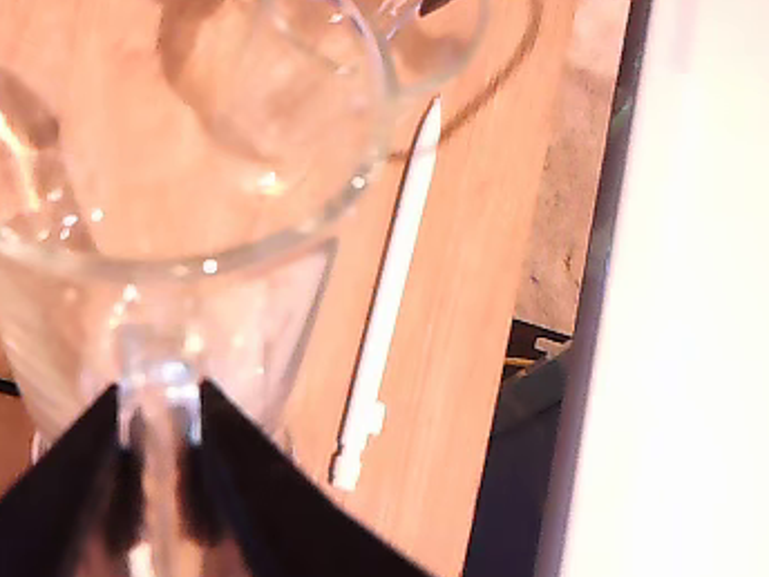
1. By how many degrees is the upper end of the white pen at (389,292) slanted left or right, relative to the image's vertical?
right by 13°
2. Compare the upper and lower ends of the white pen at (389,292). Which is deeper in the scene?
upper
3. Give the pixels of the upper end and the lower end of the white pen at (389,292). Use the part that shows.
(435,98) and (343,489)
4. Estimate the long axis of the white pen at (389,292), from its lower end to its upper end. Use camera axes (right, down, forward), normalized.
[0.22, -0.91, 0.34]
